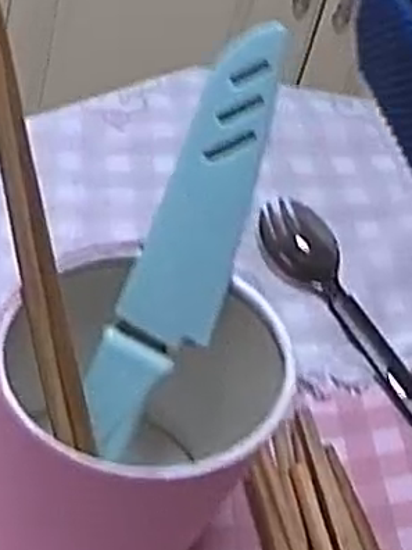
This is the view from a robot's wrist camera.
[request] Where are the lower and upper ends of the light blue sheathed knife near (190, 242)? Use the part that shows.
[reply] (91, 454) and (274, 21)
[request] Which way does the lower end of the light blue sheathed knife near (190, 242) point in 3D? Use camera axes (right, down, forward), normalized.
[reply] (-0.35, 0.91, 0.23)
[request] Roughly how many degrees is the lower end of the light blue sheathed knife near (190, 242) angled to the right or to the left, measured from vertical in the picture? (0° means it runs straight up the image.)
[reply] left by 23°
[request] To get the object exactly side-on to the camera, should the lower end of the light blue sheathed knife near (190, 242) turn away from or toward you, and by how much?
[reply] turn it toward me by 13°
